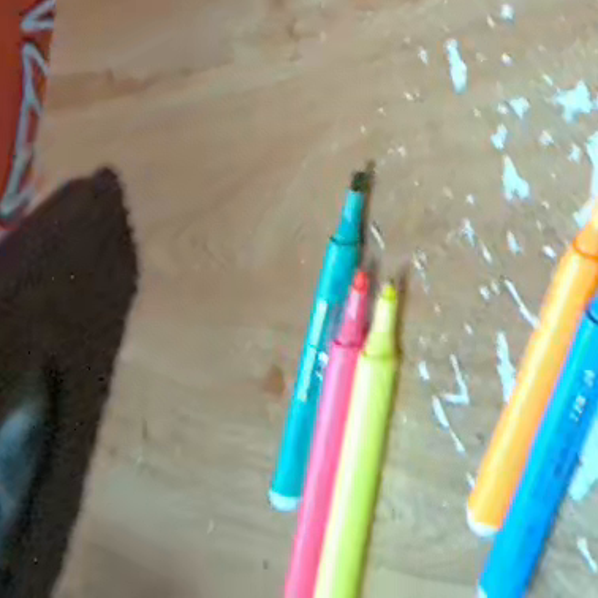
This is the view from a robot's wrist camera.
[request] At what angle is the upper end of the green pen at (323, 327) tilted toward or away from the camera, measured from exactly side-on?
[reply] 21° toward
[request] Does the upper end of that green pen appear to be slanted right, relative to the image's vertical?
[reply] Yes
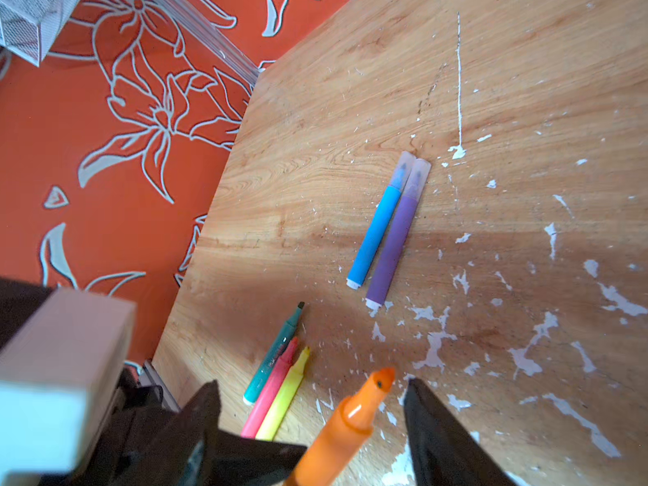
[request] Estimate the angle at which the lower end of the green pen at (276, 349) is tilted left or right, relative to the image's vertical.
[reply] 30° left
